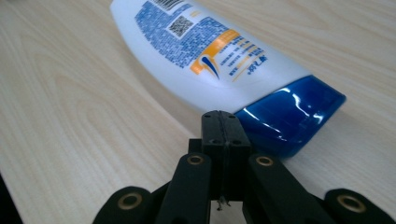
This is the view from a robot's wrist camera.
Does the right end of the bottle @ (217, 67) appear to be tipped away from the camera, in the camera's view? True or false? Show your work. Ends: right (320, 130); left (111, 3)
Axis, left to right (right, down, forward): (0.77, 0.56, -0.32)
Result: false
